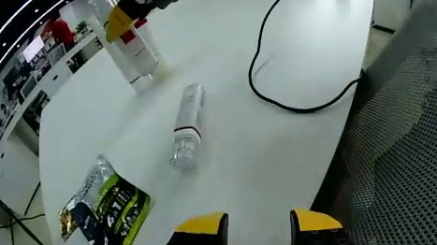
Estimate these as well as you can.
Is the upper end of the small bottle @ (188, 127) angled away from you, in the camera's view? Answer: yep
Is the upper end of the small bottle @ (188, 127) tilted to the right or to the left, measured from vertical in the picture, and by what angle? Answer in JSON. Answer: {"direction": "right", "degrees": 8}
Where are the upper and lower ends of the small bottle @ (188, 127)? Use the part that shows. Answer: (195, 83) and (183, 170)
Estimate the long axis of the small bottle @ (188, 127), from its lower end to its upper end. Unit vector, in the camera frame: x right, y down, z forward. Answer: (0.03, -0.78, 0.62)
